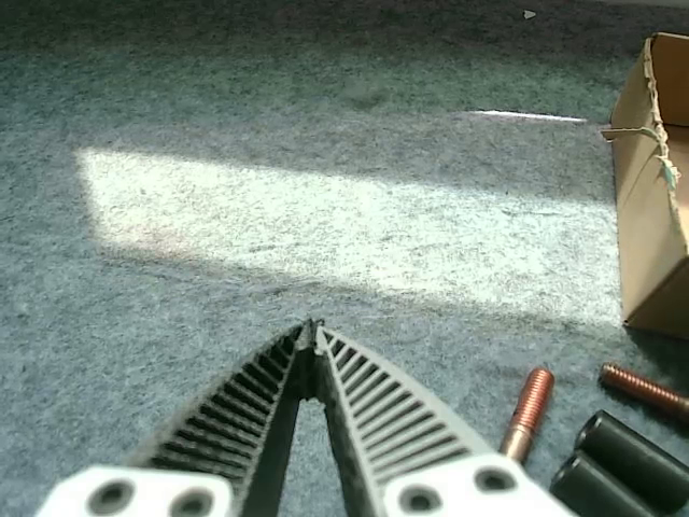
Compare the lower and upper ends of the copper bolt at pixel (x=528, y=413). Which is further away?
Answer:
upper
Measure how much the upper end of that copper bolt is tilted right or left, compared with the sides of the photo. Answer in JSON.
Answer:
{"direction": "right", "degrees": 22}
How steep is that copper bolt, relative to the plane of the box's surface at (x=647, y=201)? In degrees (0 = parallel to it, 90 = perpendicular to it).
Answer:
18 degrees
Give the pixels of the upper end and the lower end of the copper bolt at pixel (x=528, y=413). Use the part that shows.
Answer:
(x=546, y=369) and (x=510, y=458)
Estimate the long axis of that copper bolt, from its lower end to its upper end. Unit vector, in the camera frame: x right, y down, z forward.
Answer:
x=0.54, y=-0.62, z=0.56
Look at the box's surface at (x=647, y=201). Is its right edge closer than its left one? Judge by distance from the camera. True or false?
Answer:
true
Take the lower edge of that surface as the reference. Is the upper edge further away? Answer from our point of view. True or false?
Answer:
true
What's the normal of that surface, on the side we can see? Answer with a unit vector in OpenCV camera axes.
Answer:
x=-0.97, y=-0.17, z=0.20
